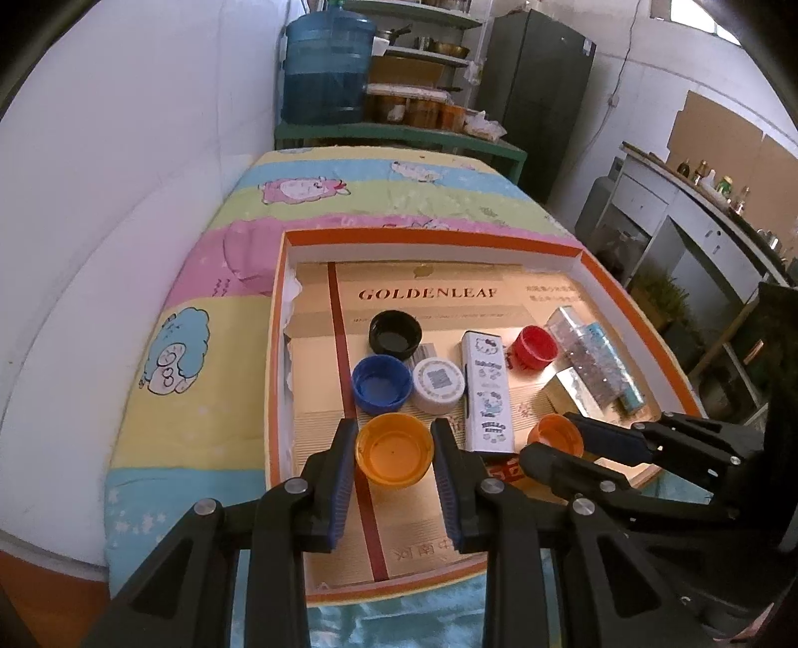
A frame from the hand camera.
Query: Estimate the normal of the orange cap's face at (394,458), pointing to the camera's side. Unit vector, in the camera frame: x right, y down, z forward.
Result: [-0.04, -0.49, -0.87]
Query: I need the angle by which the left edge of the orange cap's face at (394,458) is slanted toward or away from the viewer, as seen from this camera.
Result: Away from the viewer by 3 deg
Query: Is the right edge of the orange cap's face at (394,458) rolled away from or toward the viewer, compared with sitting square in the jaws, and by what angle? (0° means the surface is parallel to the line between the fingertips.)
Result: Toward the viewer by 4 deg
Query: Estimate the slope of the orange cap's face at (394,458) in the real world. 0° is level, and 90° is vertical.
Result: 19 deg
